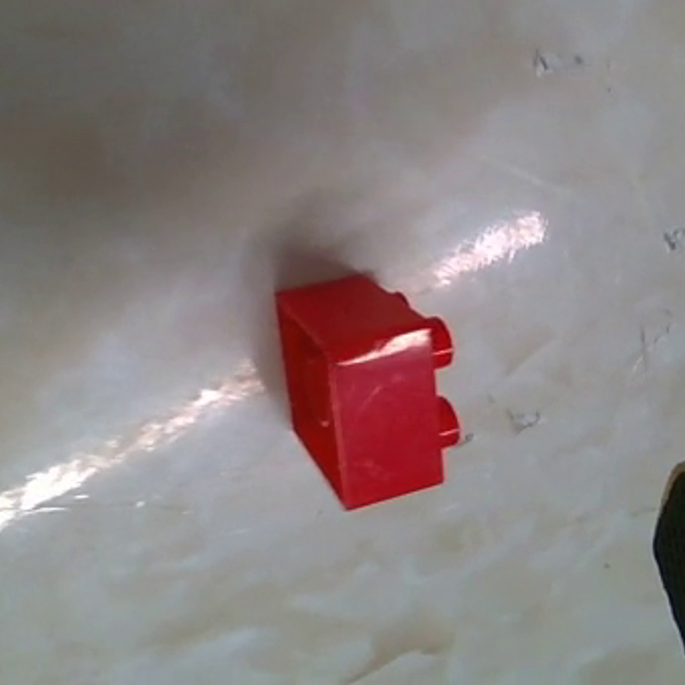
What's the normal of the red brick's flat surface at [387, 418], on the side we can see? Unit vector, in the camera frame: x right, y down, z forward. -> x=0.40, y=0.30, z=-0.87
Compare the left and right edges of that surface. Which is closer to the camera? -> Left
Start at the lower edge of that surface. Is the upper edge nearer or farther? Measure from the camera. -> Nearer
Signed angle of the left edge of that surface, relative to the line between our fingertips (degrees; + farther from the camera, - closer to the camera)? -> -18
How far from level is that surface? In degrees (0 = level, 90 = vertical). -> 4°
